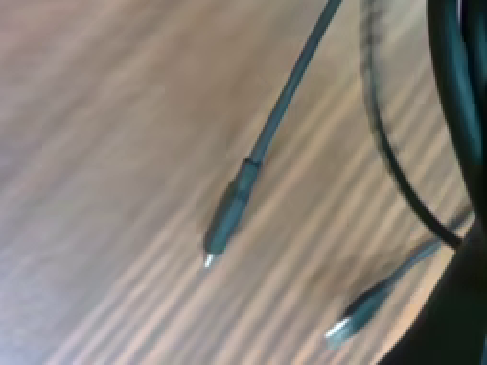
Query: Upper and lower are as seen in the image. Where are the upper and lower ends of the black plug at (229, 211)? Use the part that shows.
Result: (253, 159) and (204, 267)
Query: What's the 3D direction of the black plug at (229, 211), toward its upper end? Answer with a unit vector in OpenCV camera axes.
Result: x=0.36, y=-0.93, z=-0.02
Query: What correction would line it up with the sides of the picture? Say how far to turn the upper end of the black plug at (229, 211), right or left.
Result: Turn it 24° left
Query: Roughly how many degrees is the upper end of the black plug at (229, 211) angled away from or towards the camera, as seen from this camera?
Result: 3° towards
